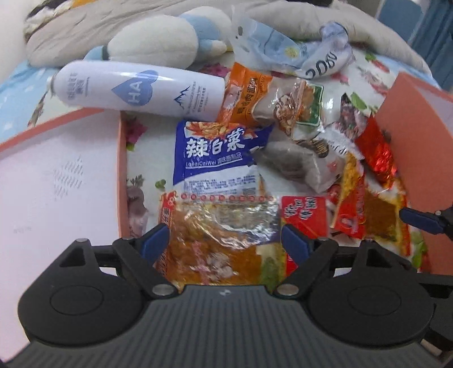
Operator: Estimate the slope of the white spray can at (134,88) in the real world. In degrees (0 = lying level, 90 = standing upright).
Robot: 16 degrees.
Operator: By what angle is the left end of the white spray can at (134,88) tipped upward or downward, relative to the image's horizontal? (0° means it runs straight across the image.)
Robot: 6 degrees up.
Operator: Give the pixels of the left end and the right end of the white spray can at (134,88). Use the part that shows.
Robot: (48,83) and (222,102)
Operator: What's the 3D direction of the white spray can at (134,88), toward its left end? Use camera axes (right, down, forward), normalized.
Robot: [-0.95, -0.11, -0.31]
